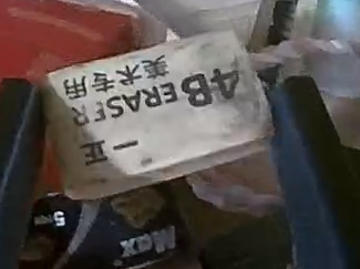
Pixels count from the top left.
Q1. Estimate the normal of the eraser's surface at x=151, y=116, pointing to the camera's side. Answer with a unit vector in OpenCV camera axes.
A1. (0.03, -0.37, -0.93)

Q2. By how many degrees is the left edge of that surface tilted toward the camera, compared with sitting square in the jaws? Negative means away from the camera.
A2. 0

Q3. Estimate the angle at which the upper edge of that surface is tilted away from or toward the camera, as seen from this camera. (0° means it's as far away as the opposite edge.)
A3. Away from the camera by 23°.

